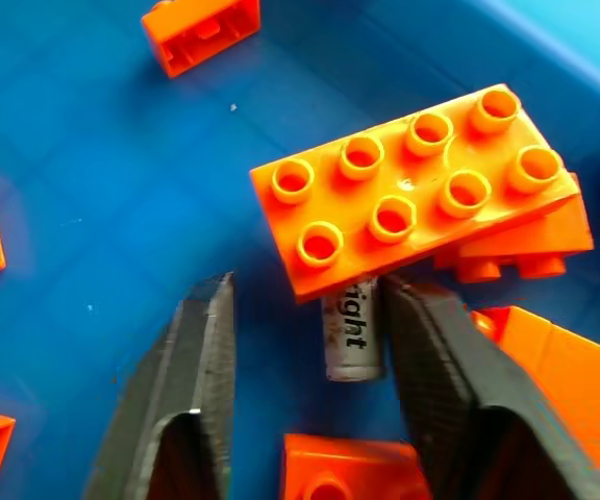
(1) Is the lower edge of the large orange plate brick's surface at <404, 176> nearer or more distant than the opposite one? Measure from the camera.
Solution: nearer
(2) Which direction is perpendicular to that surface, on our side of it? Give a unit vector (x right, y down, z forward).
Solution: x=0.03, y=-0.21, z=-0.98
